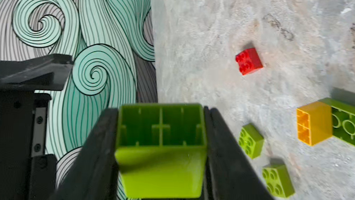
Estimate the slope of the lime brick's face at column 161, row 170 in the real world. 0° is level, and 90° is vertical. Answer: 68°.
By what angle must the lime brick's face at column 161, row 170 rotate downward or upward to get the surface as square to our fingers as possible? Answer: Turn it up by 7°.
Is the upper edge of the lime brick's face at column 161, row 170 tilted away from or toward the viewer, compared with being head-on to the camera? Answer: Toward.
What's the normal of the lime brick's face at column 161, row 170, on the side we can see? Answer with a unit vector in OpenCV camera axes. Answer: x=0.06, y=0.85, z=-0.53
